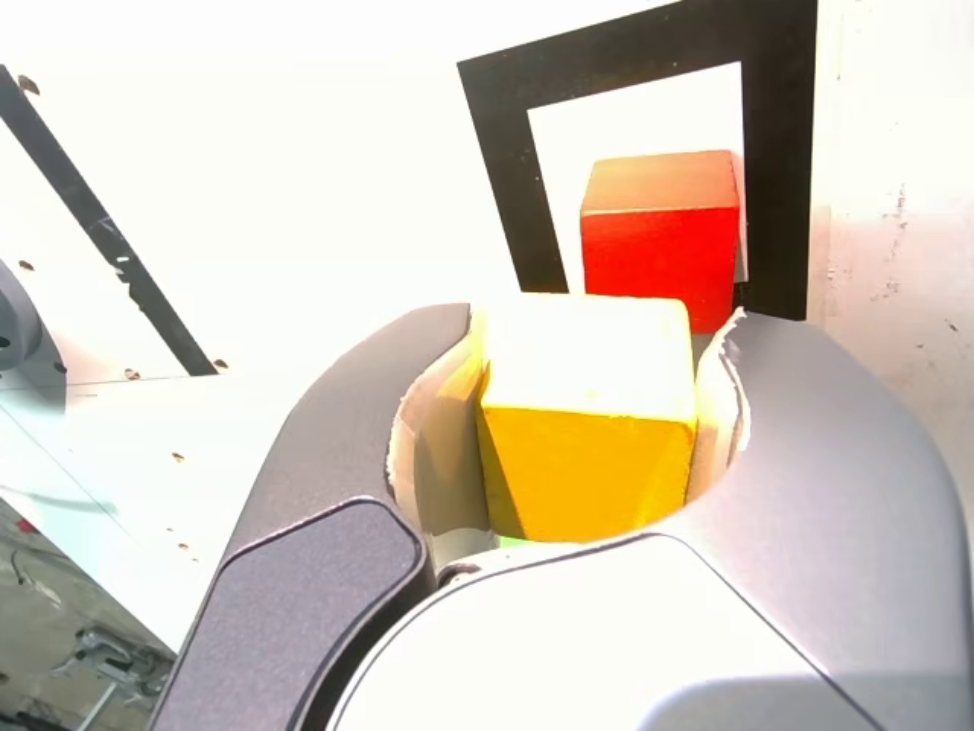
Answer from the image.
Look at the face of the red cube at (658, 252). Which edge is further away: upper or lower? the lower edge
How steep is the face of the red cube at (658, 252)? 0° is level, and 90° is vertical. 2 deg
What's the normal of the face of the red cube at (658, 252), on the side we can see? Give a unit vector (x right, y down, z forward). (-0.24, 0.60, -0.76)
